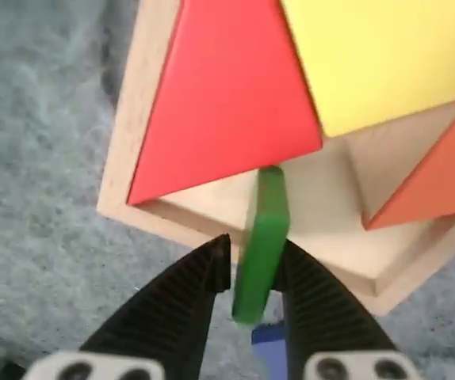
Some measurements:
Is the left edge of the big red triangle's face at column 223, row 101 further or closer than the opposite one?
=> further
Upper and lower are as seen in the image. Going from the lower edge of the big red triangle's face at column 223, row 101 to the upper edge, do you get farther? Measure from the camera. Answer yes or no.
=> no
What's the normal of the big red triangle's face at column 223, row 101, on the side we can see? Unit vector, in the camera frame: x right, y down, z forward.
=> [-0.15, 0.57, -0.81]
